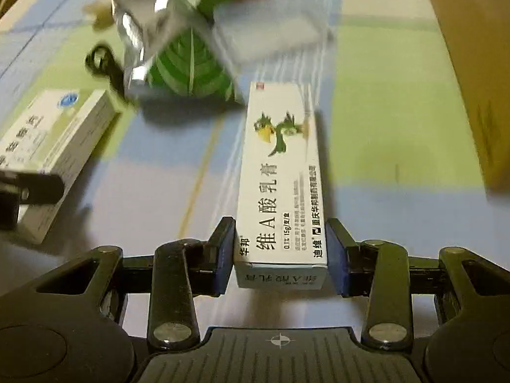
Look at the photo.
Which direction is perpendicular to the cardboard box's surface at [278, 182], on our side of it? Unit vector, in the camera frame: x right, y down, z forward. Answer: x=-0.03, y=-0.60, z=-0.80
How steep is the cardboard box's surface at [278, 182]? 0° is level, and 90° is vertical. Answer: 9 deg.
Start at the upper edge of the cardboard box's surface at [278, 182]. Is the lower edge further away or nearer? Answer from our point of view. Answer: Nearer.
